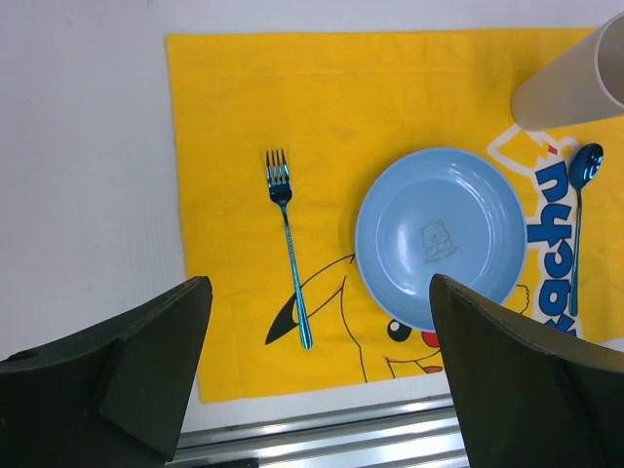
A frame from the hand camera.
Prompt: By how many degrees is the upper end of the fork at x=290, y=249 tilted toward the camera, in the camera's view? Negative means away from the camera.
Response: 5

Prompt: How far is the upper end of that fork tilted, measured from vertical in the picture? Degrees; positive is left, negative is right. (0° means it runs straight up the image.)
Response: 10

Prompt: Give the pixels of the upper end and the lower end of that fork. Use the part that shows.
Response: x=273, y=149 and x=308, y=349

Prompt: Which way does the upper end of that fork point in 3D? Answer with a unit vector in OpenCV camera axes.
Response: x=-0.17, y=-0.98, z=-0.06

